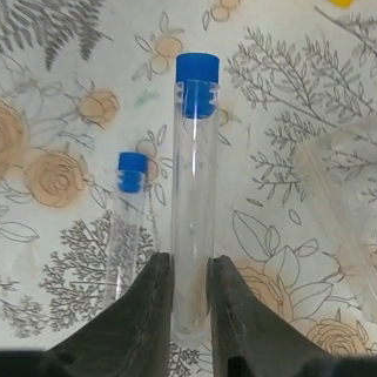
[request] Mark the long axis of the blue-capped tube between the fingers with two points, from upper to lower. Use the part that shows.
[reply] (199,53) and (189,346)
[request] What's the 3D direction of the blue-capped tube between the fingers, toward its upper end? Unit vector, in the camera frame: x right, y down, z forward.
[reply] x=0.04, y=-1.00, z=0.03
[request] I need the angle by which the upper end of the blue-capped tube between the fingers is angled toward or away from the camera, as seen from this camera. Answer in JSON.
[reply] {"direction": "none", "degrees": 0}
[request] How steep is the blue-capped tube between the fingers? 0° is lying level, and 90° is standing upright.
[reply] 9°
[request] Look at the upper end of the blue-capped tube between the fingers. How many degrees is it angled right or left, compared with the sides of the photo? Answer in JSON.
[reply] {"direction": "right", "degrees": 2}
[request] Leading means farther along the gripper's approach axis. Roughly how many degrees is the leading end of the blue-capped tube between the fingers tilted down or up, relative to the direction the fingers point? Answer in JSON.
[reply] {"direction": "up", "degrees": 40}
